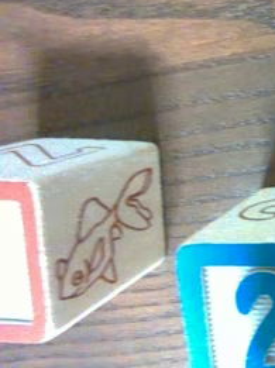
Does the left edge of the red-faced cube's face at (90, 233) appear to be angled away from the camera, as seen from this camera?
No

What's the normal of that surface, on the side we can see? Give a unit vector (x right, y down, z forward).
(0.79, 0.06, -0.61)

